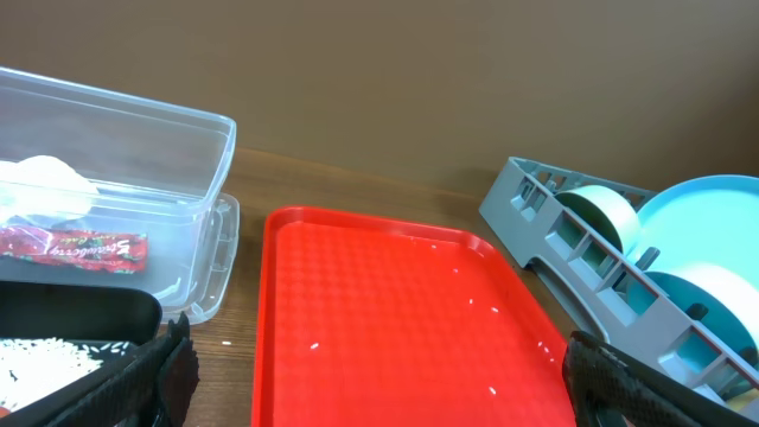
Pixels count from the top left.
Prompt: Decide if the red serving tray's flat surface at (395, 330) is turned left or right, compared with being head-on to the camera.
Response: Right

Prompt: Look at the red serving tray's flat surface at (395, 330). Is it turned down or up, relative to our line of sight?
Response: Up

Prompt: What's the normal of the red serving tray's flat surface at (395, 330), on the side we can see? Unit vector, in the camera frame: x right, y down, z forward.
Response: (0.29, -0.83, -0.47)

